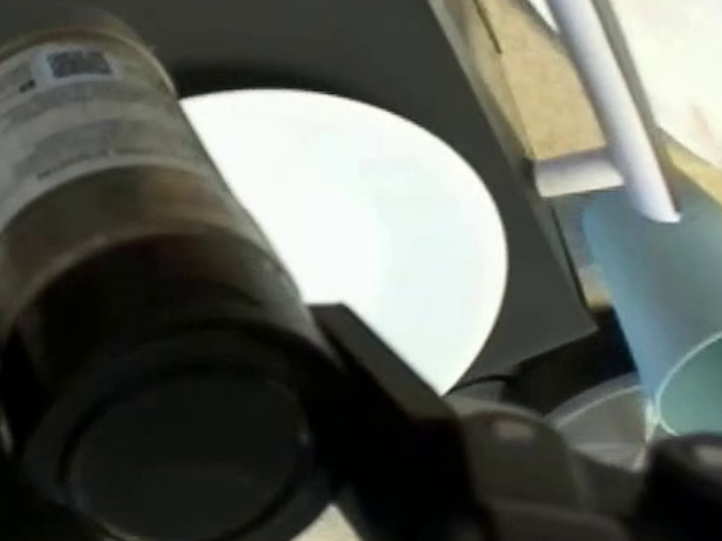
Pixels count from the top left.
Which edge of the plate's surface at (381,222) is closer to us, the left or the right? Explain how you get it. Normal (right, down, forward): (0.16, 0.73, -0.66)
Result: Left.
